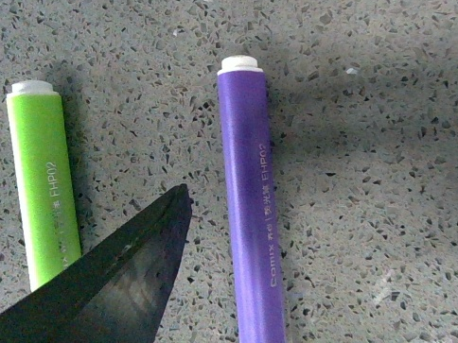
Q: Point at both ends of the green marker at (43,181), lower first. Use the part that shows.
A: (57,283) and (29,81)
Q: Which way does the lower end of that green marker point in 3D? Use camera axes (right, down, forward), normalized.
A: (0.15, 0.98, 0.09)
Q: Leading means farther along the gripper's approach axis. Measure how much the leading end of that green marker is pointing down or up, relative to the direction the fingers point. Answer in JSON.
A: {"direction": "up", "degrees": 60}
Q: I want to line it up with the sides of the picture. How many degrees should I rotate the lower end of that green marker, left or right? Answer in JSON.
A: {"turn": "left", "degrees": 8}
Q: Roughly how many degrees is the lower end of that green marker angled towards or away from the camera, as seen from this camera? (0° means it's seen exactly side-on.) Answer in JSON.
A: {"direction": "away", "degrees": 3}
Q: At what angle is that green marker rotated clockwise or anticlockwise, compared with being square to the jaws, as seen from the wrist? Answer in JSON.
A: {"direction": "anticlockwise", "degrees": 11}
